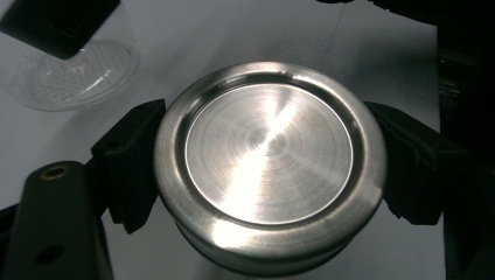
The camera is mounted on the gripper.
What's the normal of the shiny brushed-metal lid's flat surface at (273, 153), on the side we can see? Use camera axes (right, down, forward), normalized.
[-0.04, -0.52, -0.85]
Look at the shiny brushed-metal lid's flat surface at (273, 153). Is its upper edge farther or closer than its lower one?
farther
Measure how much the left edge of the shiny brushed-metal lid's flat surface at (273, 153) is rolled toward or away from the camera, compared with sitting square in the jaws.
away from the camera by 2°
